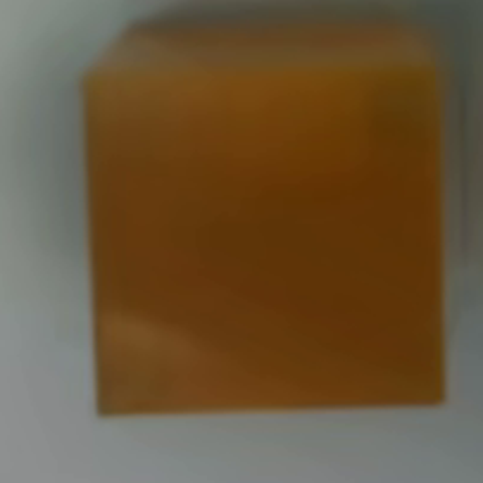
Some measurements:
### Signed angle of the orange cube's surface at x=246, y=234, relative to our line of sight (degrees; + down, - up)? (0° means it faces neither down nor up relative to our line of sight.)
13

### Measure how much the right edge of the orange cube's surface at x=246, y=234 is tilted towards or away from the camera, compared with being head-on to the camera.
0°

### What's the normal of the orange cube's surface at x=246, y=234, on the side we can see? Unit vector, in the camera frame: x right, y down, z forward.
(-0.01, 0.23, -0.97)

